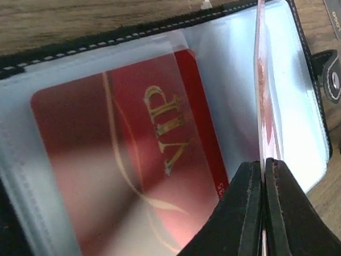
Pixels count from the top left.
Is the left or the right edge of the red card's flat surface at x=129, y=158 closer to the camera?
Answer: left
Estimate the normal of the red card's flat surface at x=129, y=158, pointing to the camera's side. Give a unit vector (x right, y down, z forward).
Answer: (0.57, 0.04, -0.82)
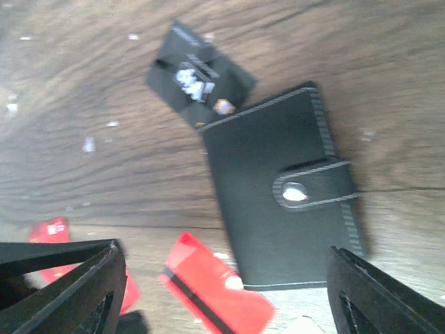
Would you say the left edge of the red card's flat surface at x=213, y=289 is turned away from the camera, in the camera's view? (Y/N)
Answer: Y
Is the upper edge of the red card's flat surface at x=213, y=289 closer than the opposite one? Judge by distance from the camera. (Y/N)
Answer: Y
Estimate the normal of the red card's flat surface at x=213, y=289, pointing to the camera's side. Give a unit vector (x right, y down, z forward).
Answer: (-0.51, 0.07, -0.86)
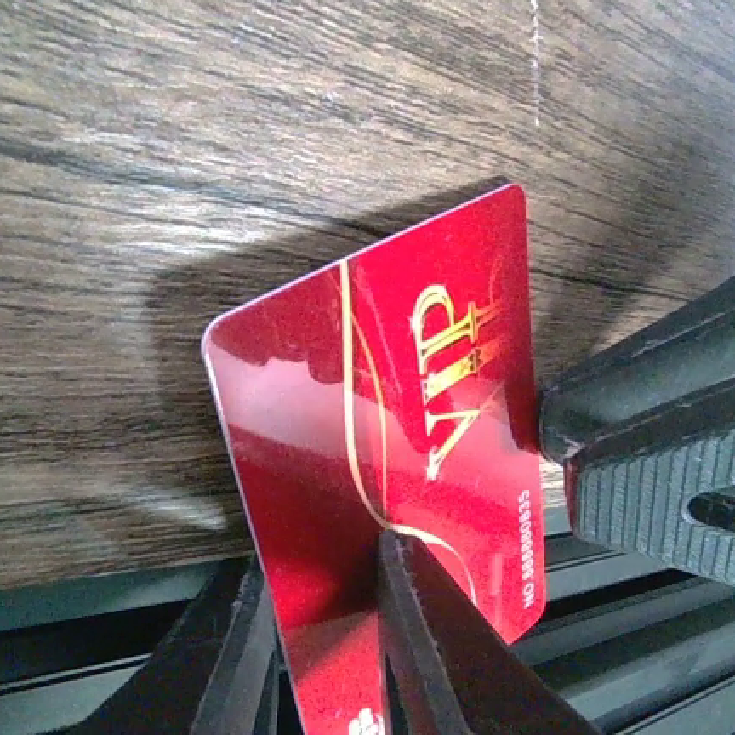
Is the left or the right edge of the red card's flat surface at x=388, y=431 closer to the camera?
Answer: left
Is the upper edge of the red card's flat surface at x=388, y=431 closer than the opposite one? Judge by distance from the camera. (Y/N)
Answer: Y
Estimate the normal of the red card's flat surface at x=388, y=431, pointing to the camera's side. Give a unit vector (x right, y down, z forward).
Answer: (0.64, 0.24, -0.73)
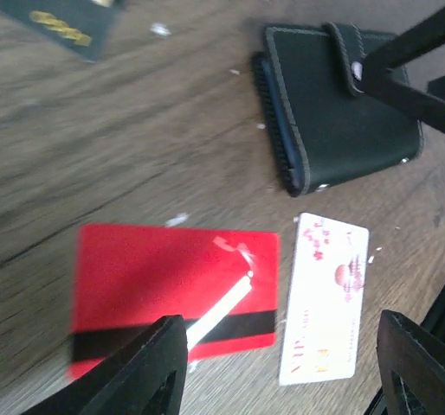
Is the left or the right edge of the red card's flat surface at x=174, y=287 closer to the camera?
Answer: left
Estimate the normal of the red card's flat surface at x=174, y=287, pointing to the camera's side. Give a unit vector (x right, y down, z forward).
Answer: (0.44, -0.05, -0.90)
